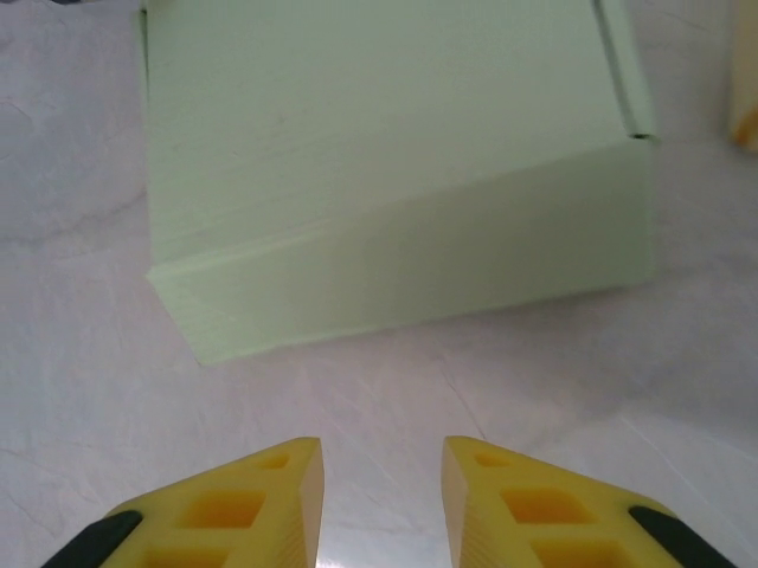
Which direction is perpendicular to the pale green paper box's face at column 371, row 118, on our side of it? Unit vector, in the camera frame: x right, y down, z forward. (-0.32, -0.14, -0.94)
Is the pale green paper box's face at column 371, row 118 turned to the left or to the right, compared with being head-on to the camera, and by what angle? Left by 22°
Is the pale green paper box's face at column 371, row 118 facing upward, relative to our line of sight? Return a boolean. True
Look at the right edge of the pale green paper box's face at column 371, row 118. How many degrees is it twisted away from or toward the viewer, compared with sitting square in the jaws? Toward by 19°
